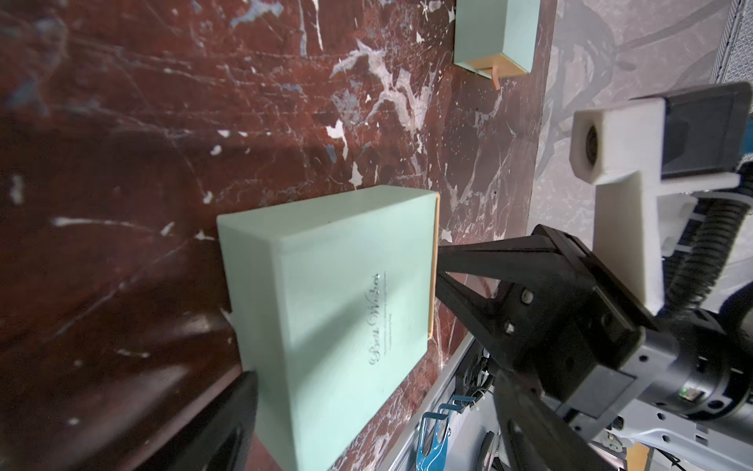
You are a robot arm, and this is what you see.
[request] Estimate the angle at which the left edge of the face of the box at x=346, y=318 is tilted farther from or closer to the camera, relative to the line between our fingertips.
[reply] 49 degrees closer
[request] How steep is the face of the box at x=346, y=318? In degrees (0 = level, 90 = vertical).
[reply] 2 degrees
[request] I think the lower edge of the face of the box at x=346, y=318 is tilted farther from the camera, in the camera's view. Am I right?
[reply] Yep
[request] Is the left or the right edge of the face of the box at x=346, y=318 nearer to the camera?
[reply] Left
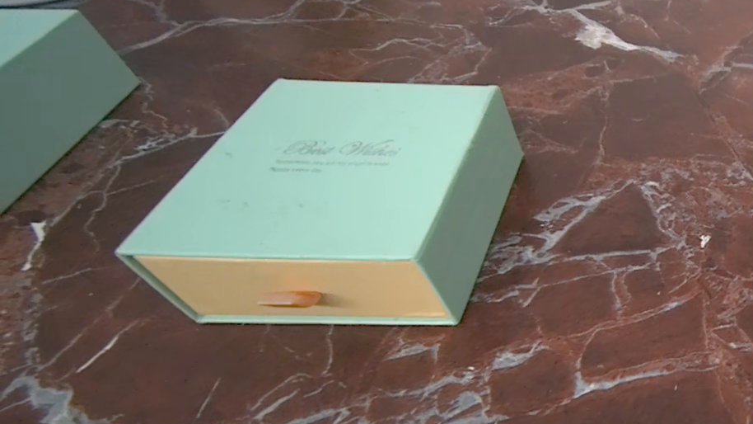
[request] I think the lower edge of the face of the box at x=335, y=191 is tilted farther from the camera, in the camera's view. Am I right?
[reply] Nope
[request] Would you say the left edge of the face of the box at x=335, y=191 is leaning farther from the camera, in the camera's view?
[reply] Yep
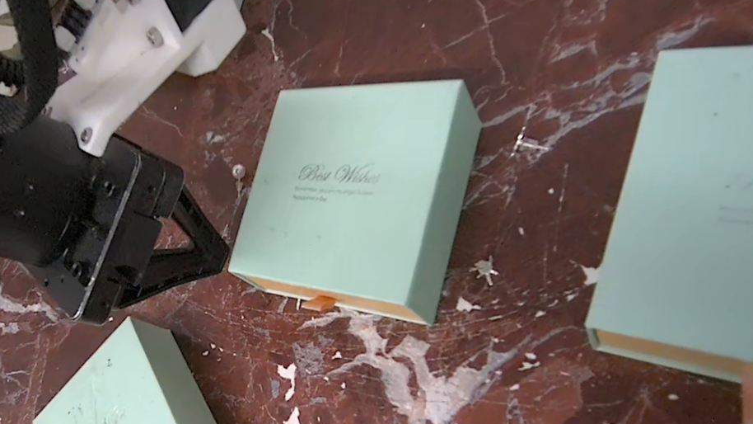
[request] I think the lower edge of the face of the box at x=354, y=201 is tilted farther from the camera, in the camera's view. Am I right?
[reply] Nope
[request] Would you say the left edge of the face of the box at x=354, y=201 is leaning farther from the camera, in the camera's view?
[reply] Yep
